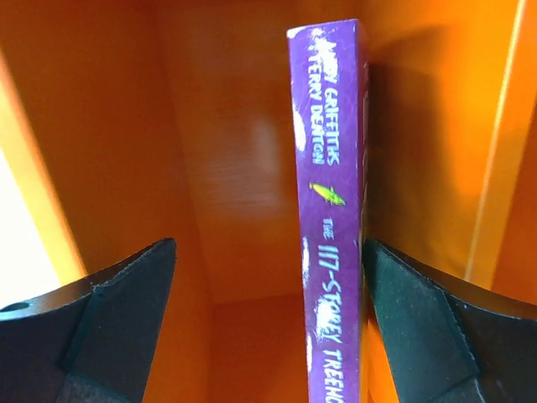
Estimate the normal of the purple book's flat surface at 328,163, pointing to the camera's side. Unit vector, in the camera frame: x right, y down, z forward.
(-0.22, 0.29, -0.93)
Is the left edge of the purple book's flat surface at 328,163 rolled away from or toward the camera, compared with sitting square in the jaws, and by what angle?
Away by 12°
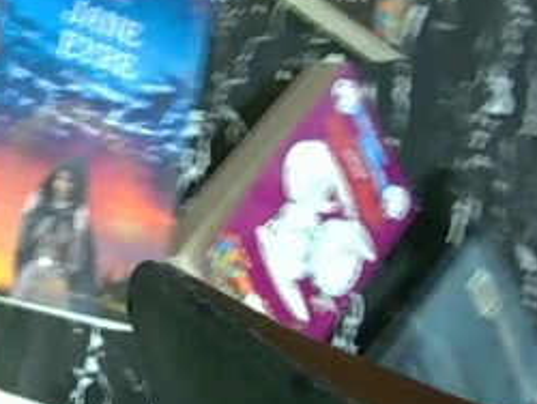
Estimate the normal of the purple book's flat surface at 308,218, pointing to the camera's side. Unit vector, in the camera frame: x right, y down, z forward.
(0.81, 0.06, -0.59)
